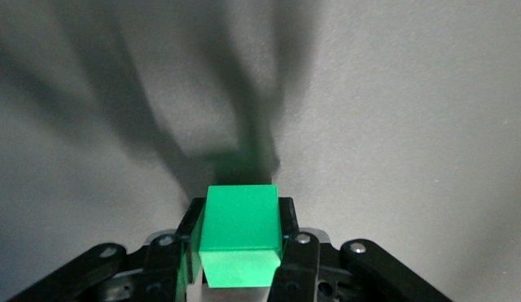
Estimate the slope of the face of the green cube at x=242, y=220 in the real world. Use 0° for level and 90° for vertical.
88 degrees

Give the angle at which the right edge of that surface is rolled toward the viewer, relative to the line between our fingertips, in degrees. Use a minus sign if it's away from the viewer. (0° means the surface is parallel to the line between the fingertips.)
-2

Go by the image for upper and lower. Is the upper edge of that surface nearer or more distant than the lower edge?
more distant

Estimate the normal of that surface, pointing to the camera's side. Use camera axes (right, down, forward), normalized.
x=0.02, y=-0.70, z=-0.71

